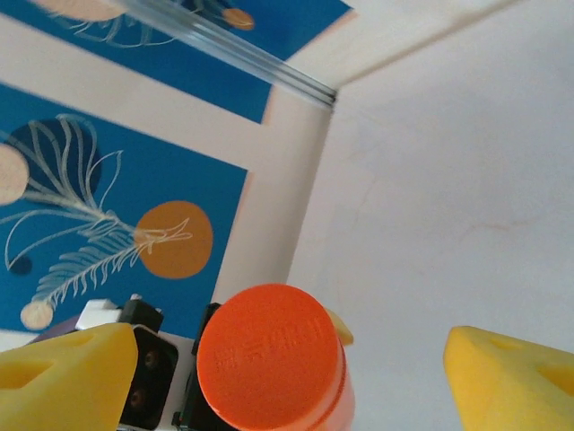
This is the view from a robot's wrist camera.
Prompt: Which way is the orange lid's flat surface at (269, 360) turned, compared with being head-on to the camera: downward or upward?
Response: Upward

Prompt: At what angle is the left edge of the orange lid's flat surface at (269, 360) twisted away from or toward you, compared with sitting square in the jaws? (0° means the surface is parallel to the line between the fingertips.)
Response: Away from me by 7 degrees

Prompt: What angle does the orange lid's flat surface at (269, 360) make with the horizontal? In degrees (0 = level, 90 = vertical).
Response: 52 degrees

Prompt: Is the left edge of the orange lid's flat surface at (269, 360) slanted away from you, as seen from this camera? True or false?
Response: True

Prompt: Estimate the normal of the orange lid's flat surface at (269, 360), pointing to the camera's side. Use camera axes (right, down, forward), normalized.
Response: x=-0.12, y=-0.59, z=-0.80

